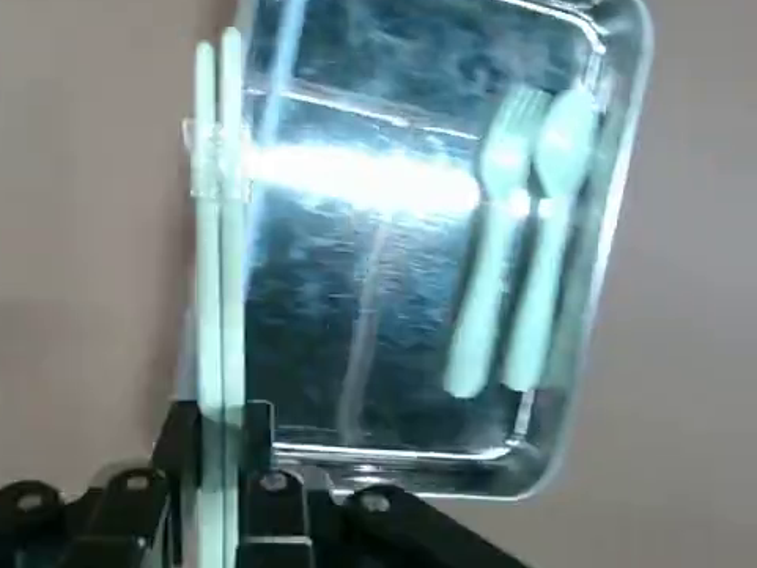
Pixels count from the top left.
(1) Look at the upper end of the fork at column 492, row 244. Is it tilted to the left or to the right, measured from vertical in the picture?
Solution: Right.
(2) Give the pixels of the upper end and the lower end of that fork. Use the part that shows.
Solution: column 521, row 85 and column 463, row 399
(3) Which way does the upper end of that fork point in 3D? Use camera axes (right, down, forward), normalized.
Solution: (0.17, -0.98, -0.11)
